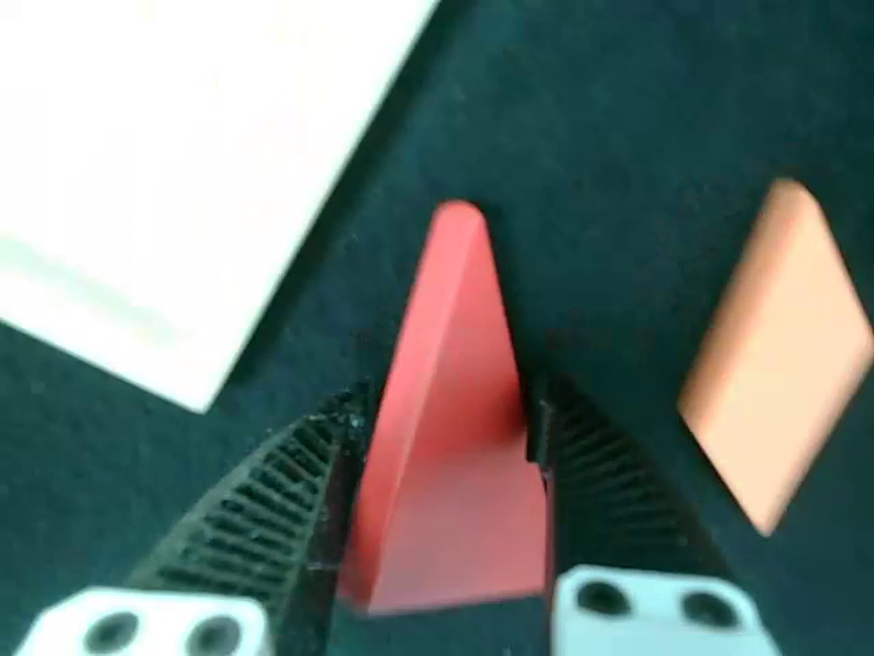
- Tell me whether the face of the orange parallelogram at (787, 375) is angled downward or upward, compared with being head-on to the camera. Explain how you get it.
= Normal (right, down, forward): [0.09, 0.47, -0.88]
Result: down
